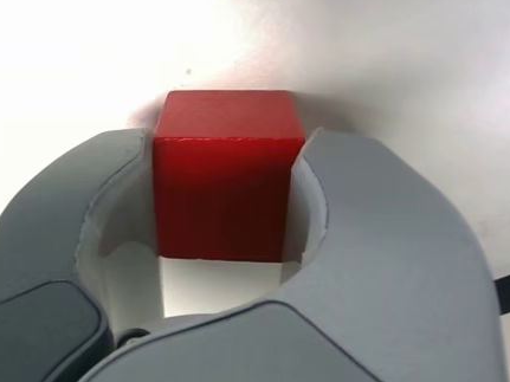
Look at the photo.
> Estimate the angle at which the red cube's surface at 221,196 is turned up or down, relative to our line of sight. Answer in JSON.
{"direction": "down", "degrees": 29}
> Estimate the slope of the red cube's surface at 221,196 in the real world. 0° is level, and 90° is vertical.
3 degrees
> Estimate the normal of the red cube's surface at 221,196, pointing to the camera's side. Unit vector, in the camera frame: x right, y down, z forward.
x=0.01, y=0.47, z=-0.88
